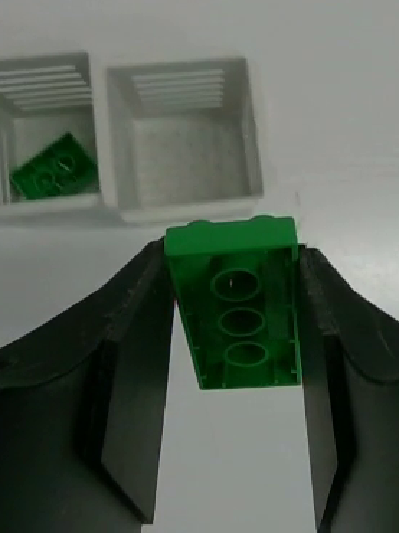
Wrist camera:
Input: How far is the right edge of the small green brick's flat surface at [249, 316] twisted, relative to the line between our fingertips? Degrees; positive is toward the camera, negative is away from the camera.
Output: -2
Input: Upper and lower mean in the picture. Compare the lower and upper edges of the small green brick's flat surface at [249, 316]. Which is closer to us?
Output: upper
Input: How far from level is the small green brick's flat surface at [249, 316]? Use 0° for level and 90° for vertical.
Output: 46°
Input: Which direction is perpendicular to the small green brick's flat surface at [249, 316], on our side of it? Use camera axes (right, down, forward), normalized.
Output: (-0.04, 0.71, -0.70)
